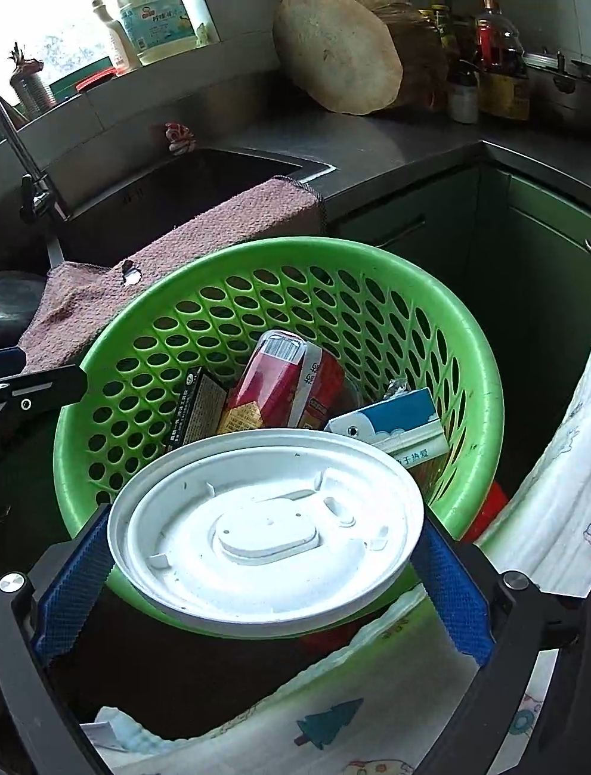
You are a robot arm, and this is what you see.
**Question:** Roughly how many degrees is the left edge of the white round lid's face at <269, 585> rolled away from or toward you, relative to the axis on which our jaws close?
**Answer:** away from me by 6°

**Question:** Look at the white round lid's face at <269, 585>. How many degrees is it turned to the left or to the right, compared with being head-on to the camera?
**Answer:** to the left by 5°

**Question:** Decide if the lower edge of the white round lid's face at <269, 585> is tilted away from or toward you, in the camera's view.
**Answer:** toward me

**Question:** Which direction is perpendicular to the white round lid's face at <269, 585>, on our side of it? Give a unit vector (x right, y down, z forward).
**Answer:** x=-0.04, y=-0.82, z=-0.57

